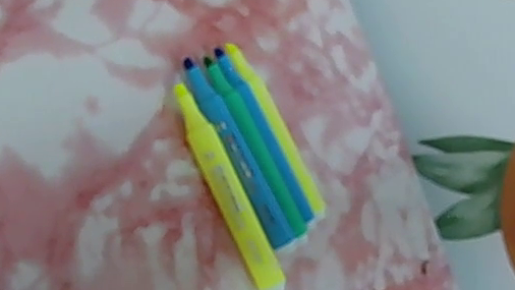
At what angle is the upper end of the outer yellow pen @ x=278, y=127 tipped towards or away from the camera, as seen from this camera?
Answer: 7° towards the camera.
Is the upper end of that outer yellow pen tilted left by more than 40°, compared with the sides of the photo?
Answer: No.
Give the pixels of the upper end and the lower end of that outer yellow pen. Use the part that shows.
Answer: x=232, y=41 and x=324, y=214
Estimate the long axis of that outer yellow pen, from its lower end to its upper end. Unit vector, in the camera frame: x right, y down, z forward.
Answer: x=-0.47, y=-0.87, z=-0.12
